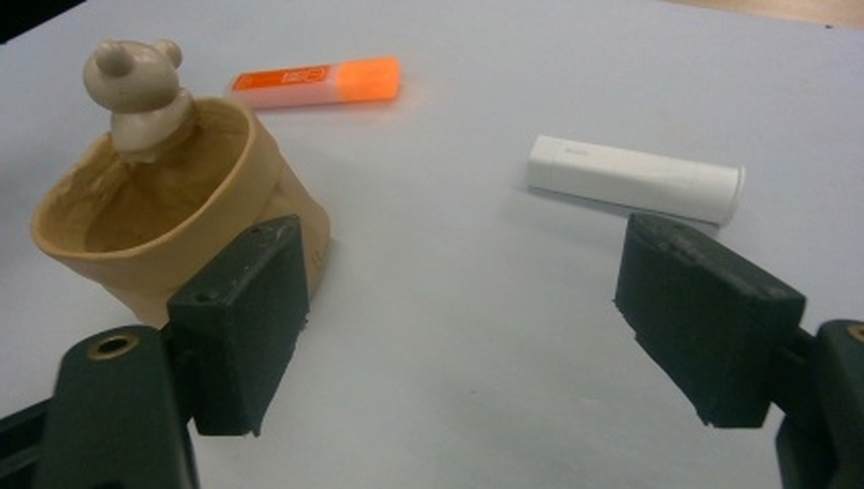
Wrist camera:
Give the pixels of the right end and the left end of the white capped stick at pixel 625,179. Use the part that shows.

738,202 and 528,158

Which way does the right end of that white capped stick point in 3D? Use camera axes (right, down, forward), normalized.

(0.89, 0.27, -0.37)

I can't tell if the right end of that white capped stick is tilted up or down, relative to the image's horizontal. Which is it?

down

